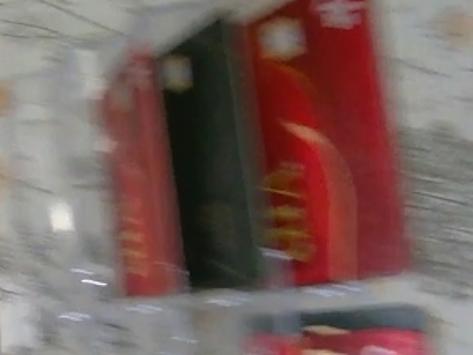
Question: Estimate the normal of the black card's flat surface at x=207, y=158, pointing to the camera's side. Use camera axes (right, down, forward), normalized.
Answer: [-0.59, -0.08, -0.81]

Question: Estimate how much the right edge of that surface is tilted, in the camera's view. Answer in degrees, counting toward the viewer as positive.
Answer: 39

